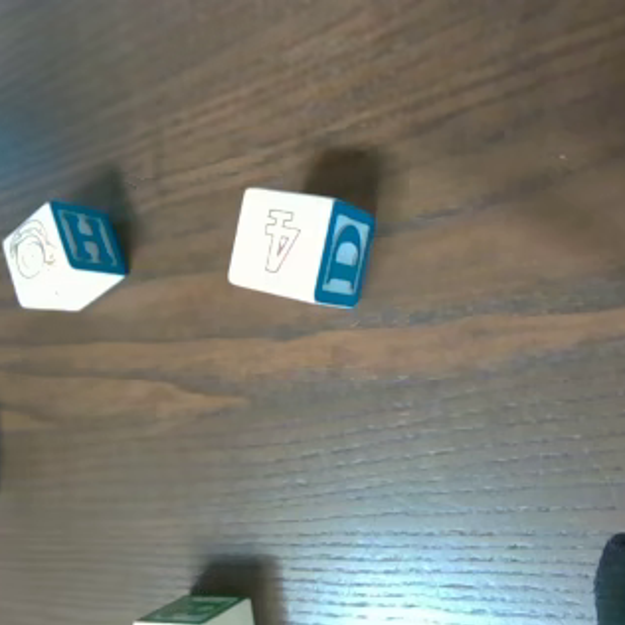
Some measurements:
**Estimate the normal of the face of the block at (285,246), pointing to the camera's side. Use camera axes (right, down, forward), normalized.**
[-0.48, -0.05, -0.87]

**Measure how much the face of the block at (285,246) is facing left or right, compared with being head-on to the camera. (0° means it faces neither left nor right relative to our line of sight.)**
32 degrees left

